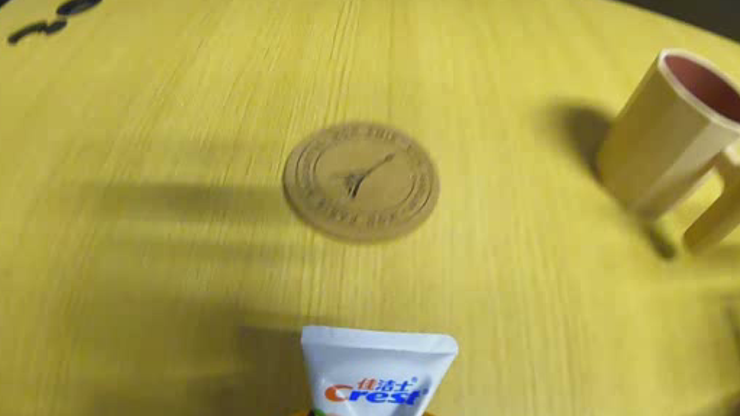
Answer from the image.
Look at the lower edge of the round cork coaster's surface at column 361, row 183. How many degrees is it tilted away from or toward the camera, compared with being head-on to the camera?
toward the camera by 37°

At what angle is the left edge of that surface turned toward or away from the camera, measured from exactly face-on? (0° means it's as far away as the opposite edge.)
toward the camera by 7°

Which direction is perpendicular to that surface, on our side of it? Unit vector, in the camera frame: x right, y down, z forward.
(0.12, -0.55, -0.83)

